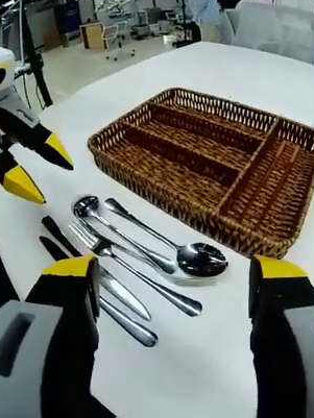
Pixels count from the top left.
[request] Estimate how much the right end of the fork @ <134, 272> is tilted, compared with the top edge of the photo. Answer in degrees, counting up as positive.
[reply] -34
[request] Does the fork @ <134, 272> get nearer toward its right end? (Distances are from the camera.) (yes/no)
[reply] Yes.
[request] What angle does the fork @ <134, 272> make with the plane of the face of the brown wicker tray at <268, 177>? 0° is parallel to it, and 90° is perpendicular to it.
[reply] 0 degrees.
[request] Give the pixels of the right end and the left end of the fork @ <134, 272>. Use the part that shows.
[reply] <201, 311> and <71, 224>
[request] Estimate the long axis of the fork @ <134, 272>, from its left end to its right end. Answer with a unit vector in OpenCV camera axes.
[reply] x=0.81, y=0.41, z=-0.43
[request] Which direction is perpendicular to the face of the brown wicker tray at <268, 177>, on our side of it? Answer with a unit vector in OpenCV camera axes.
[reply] x=-0.14, y=-0.56, z=-0.81
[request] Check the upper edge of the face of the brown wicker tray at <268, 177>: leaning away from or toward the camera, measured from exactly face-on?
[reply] Away.
